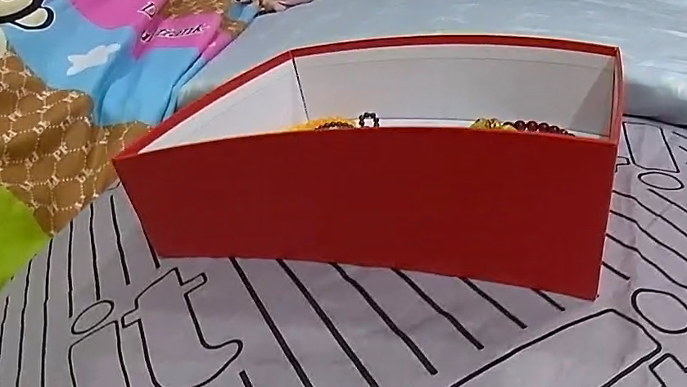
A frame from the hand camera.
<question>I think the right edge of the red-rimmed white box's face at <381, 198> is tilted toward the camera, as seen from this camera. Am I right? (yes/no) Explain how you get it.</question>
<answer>Normal (right, down, forward): (-0.41, 0.51, -0.75)
Result: Yes</answer>
